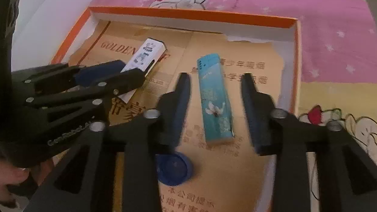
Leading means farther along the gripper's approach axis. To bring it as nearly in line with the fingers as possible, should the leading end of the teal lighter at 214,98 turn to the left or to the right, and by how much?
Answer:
turn it right by 8 degrees
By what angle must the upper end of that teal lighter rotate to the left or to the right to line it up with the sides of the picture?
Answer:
turn it right by 7 degrees
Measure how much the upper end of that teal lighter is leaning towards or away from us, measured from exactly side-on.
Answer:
away by 24 degrees
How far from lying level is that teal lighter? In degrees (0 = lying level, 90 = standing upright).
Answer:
2 degrees
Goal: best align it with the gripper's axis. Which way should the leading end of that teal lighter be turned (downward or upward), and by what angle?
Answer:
turn it down by 31 degrees
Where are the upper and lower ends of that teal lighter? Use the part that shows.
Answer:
209,54 and 219,142
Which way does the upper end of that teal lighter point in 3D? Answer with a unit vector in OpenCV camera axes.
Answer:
x=-0.03, y=-0.94, z=0.35
